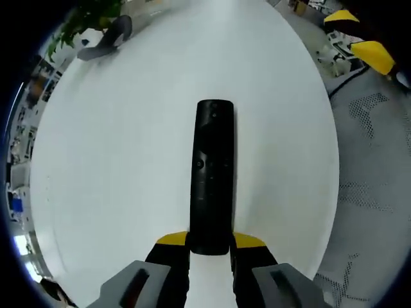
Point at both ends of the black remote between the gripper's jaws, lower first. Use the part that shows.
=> (208,255) and (215,99)
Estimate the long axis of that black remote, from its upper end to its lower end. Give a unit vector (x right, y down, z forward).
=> (-0.05, 0.98, -0.21)
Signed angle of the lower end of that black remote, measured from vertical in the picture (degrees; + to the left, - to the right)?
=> 3
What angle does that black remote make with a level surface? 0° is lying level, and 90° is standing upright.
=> 1 degree.
